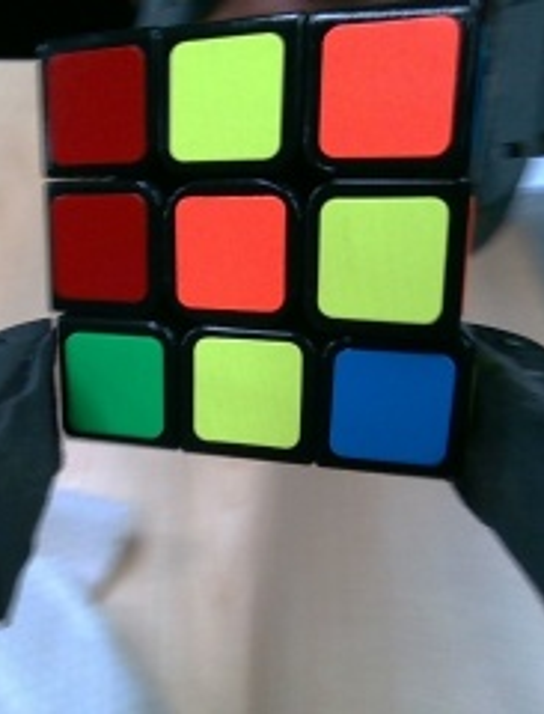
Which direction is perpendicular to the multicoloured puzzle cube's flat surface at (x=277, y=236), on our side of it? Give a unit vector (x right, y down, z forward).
(-0.15, 0.25, -0.96)

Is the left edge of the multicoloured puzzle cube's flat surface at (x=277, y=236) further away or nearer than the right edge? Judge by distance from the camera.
further away

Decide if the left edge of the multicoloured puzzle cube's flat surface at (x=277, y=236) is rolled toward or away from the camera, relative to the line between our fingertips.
away

